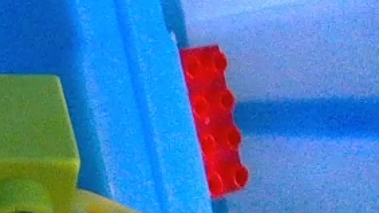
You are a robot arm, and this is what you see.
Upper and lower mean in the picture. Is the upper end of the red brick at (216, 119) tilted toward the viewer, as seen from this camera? Yep
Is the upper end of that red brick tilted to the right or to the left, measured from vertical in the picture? Left
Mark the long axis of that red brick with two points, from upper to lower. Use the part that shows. (199, 46) and (233, 198)
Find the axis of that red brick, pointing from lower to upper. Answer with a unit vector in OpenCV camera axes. [-0.17, -0.97, -0.15]
